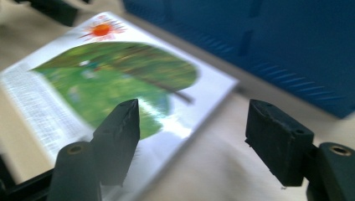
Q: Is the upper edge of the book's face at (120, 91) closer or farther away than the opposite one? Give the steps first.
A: Normal (right, down, forward): [-0.14, -0.48, -0.86]
Result: Farther away.
